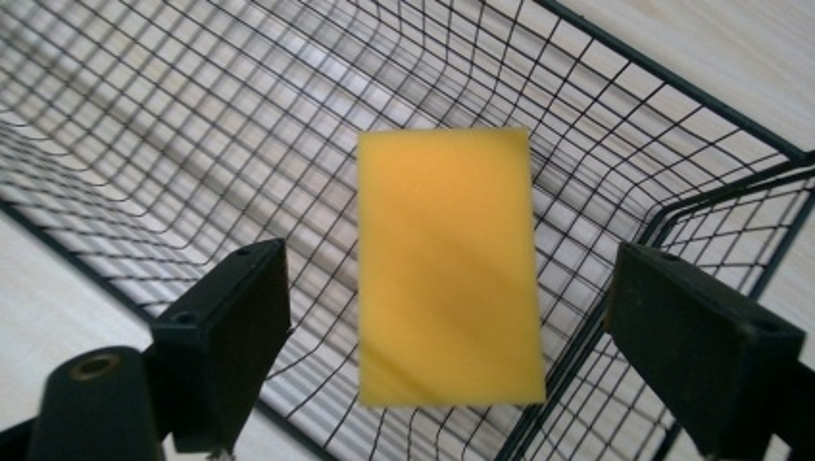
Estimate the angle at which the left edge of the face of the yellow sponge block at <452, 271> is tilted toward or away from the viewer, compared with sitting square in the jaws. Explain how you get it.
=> Normal (right, down, forward): x=-0.02, y=-0.12, z=-0.99
Line between the fingertips: x=1.00, y=0.01, z=0.01
Result: 2° away
